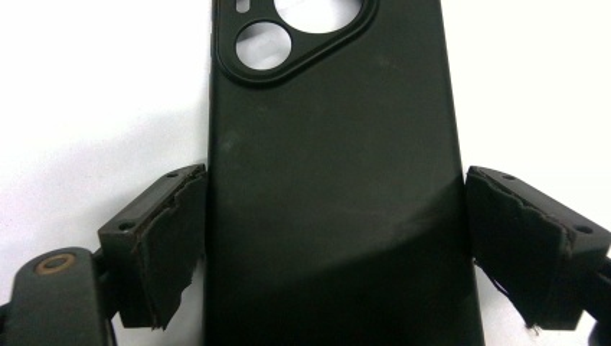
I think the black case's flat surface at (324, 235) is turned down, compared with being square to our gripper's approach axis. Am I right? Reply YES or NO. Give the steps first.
Normal (right, down, forward): (-0.06, -0.05, -1.00)
Fingers: (0.00, -0.30, 0.95)
Result: NO
